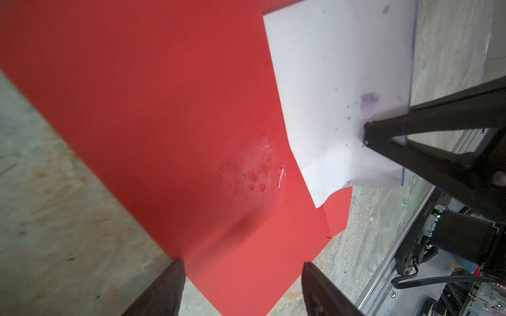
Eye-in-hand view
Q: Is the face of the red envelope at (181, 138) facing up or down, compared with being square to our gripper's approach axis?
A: Up
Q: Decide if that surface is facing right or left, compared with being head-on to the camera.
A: Right
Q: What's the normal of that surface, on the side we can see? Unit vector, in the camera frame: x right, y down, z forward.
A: [0.51, 0.19, -0.84]
